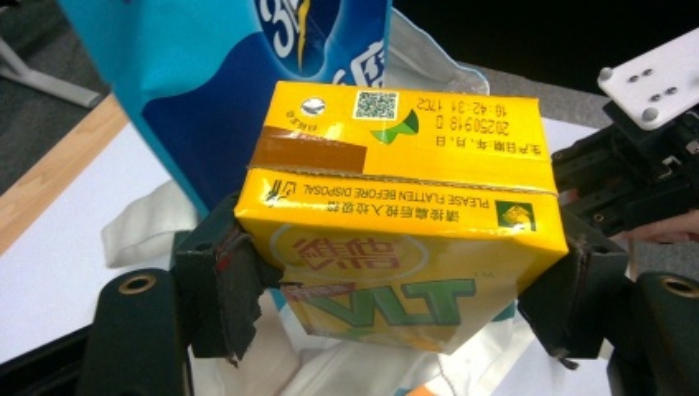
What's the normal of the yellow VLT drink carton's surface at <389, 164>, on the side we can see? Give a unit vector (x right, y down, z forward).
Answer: (-0.03, -0.46, -0.89)
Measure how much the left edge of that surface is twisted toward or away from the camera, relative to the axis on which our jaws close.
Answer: away by 2°
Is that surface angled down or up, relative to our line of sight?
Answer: up
